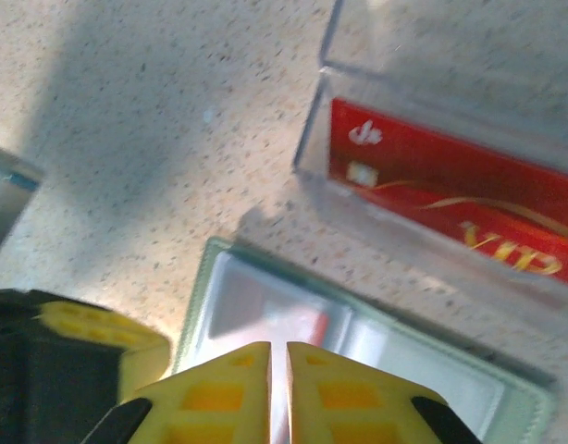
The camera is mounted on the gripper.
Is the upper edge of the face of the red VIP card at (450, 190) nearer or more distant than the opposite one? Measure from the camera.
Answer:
Nearer
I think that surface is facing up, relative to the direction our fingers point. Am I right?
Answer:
No
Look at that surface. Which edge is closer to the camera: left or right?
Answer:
Right
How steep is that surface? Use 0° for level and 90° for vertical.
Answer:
45 deg
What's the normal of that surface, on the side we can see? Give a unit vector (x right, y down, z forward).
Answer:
(-0.59, 0.64, -0.49)
